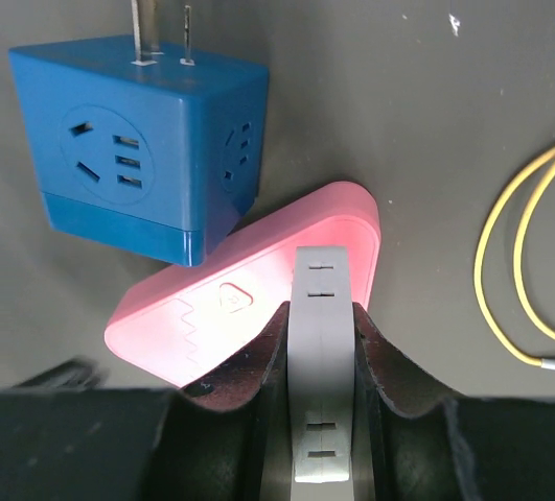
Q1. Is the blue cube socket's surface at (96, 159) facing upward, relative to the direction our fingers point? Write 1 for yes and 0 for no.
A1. 1

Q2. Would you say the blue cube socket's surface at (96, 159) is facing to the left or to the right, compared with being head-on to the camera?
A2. left

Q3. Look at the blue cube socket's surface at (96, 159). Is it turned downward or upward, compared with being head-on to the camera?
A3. down

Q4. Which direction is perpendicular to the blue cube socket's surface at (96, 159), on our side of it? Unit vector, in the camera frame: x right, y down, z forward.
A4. (-0.29, 0.51, -0.81)

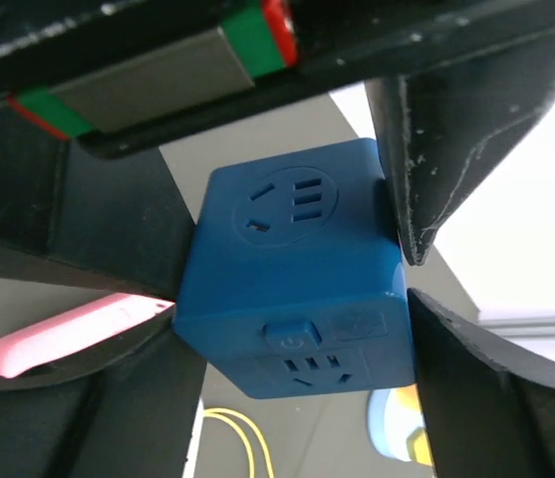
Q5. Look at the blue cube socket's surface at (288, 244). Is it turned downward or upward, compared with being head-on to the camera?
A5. up

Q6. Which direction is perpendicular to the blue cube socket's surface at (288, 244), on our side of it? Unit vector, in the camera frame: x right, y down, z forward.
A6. (-0.33, -0.62, -0.71)

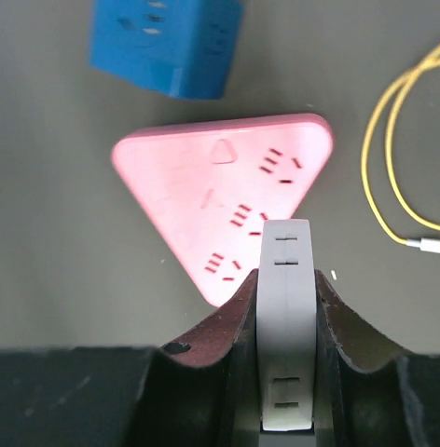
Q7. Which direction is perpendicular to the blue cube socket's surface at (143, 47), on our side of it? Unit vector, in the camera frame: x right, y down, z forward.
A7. (-0.39, 0.31, -0.87)

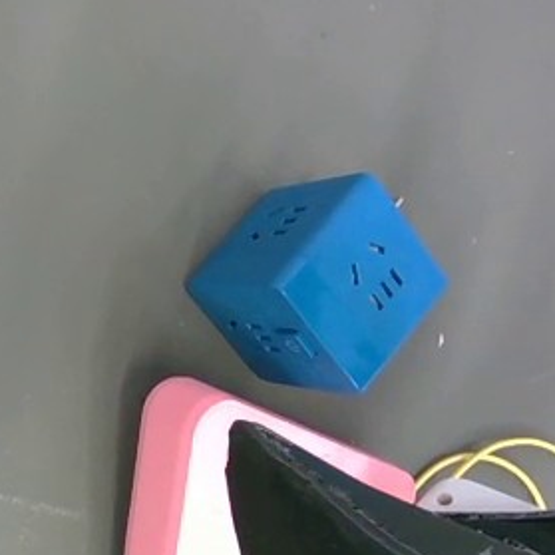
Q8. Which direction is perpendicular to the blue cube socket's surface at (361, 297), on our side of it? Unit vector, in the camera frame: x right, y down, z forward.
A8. (0.63, -0.02, -0.78)

